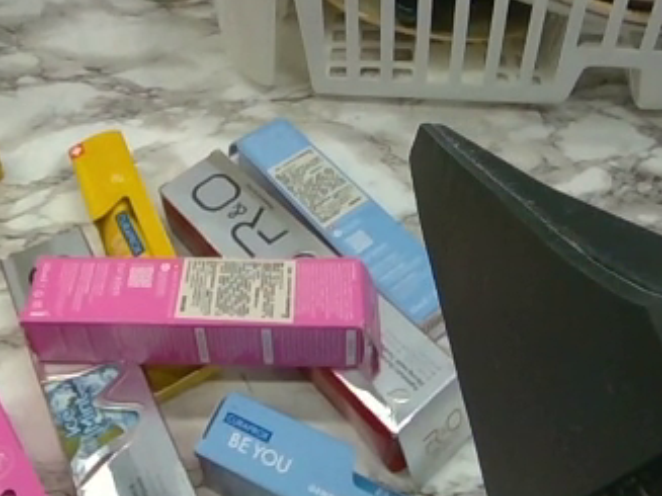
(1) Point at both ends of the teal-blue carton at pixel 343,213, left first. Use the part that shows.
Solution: 247,129 and 446,303
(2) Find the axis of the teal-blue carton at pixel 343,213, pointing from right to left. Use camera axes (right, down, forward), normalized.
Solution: (-0.66, -0.60, 0.44)
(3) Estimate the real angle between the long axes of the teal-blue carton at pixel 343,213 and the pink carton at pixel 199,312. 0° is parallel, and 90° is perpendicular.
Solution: 50°
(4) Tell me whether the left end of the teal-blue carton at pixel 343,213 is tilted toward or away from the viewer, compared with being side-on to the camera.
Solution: away
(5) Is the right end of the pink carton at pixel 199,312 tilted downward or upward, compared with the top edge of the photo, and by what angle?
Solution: 0°
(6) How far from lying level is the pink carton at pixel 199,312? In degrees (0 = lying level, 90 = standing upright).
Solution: 0°
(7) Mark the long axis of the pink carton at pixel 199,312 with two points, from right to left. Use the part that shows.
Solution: 376,313 and 21,310
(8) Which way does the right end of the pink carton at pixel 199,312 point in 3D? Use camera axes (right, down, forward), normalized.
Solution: (1.00, -0.02, 0.02)
